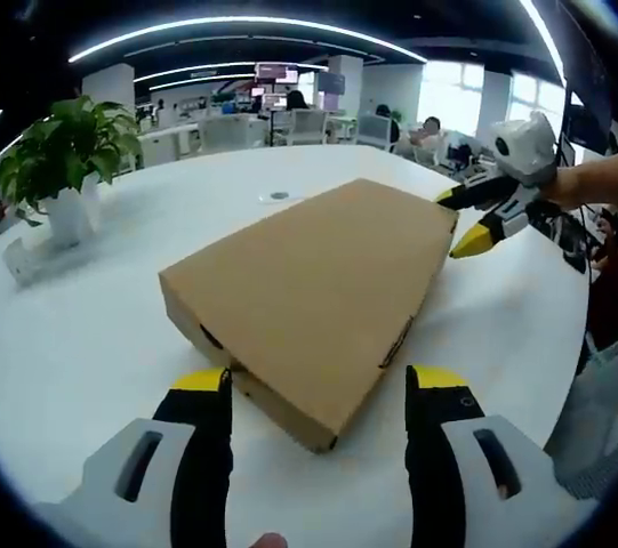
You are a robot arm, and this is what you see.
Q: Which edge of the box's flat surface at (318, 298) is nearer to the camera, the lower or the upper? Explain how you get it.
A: Normal (right, down, forward): [0.06, -0.76, -0.65]
Result: lower
